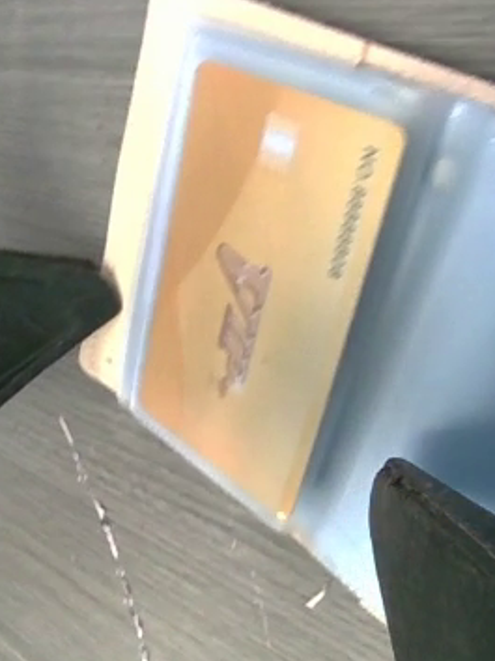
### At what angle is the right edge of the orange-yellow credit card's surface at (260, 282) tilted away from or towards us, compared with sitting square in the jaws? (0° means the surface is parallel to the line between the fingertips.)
Towards by 47 degrees

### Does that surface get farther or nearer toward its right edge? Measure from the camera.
Nearer

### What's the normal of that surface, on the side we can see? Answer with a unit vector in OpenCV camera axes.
(-0.67, 0.14, -0.72)

